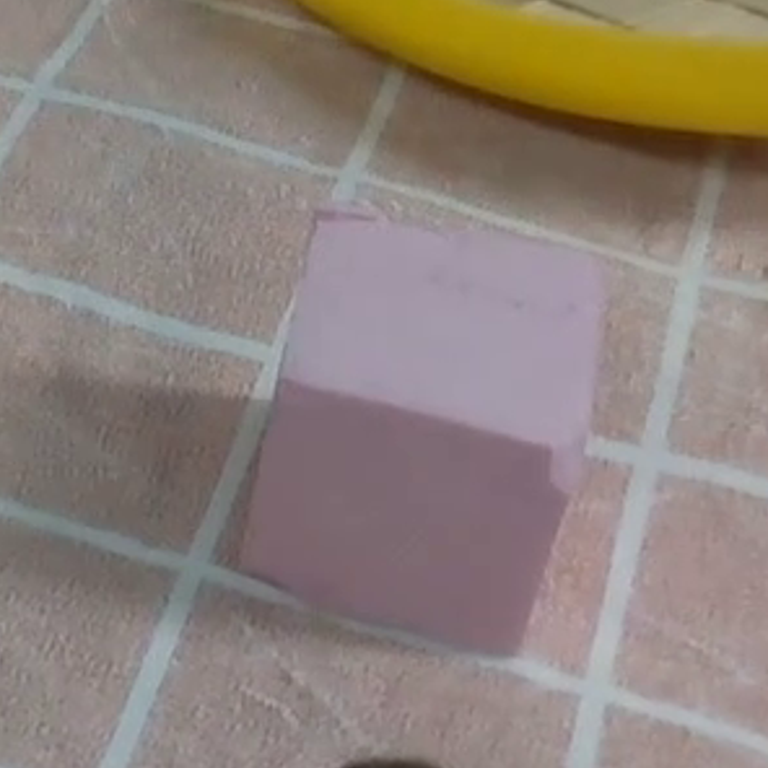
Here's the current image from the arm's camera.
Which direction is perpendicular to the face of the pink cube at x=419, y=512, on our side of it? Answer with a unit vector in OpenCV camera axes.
x=-0.18, y=0.62, z=-0.77
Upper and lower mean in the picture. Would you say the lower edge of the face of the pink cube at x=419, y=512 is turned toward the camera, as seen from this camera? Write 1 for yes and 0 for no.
0
